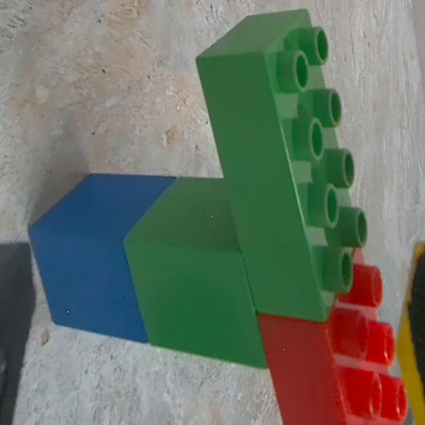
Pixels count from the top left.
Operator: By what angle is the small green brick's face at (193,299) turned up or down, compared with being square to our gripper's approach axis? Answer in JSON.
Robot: {"direction": "up", "degrees": 14}
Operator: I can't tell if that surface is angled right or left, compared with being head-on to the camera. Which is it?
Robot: left
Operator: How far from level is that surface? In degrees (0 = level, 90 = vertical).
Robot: 89 degrees
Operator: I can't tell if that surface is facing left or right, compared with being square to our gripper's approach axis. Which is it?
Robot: left
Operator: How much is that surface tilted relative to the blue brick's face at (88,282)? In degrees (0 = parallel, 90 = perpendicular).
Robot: 2 degrees
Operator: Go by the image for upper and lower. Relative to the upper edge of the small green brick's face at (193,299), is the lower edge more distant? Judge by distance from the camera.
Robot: yes
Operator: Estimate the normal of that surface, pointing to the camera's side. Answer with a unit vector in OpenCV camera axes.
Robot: x=-0.48, y=0.53, z=-0.69
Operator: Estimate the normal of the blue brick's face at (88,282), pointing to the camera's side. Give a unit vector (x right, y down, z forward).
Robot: x=-0.45, y=0.54, z=-0.71
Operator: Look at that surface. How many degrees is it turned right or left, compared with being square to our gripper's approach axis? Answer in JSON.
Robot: {"direction": "left", "degrees": 27}
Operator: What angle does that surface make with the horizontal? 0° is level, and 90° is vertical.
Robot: 90 degrees
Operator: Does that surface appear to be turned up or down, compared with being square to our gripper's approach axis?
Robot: up
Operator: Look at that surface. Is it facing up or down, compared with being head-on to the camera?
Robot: down
